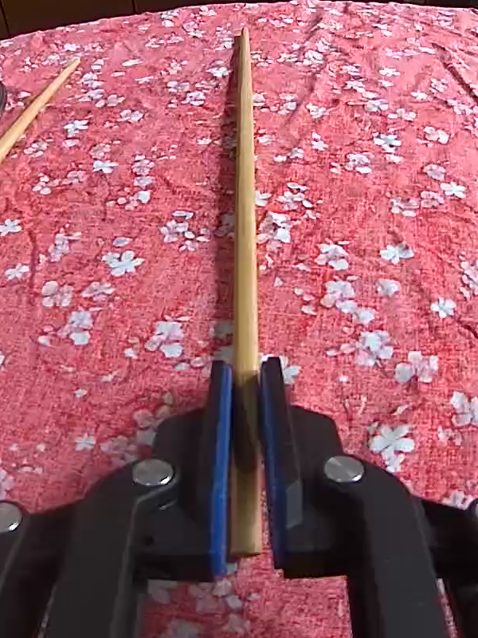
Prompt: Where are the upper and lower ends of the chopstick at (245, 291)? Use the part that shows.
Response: (244, 26) and (247, 555)

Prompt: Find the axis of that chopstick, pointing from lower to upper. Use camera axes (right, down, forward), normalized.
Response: [0.00, -0.83, 0.55]

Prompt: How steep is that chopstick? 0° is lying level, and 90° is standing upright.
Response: 0°

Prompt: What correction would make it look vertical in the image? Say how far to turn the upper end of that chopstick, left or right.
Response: 0°

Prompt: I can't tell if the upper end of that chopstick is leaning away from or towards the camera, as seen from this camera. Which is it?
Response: Away from the camera

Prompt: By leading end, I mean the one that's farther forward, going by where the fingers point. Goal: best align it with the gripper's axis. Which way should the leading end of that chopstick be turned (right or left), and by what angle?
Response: 0°

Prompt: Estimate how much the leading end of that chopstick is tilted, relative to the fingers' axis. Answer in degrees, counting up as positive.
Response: 35

